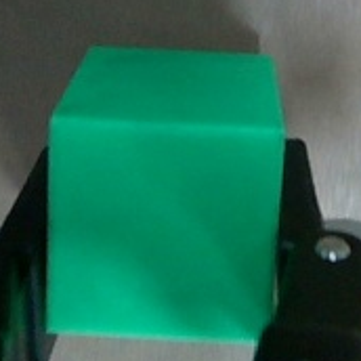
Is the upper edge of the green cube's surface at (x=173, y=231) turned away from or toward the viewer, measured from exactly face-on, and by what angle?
27° toward the viewer.
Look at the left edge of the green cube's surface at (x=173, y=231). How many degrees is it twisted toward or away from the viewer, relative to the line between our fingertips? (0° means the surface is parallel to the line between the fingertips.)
1° toward the viewer.
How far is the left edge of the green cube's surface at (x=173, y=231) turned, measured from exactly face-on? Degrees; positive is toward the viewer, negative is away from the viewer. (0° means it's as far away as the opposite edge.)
-2
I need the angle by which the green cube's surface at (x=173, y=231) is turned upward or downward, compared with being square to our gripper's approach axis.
2° upward.
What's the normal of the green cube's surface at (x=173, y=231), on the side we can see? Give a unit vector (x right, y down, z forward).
[-0.03, 0.41, -0.91]
